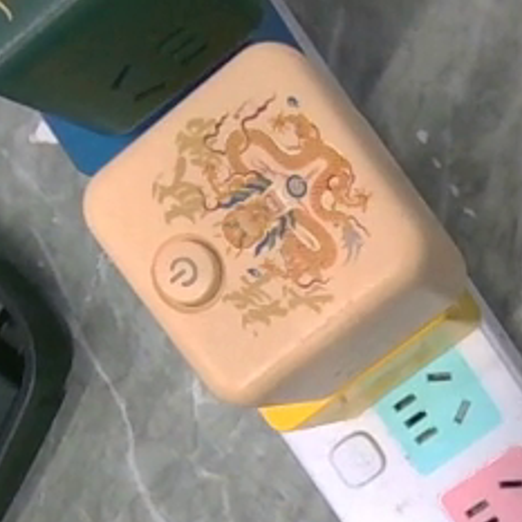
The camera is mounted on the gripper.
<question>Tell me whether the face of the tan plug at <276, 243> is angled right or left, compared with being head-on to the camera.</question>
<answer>Left</answer>
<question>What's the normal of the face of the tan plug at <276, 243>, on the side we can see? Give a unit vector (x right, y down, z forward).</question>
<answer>[-0.32, -0.10, -0.94]</answer>
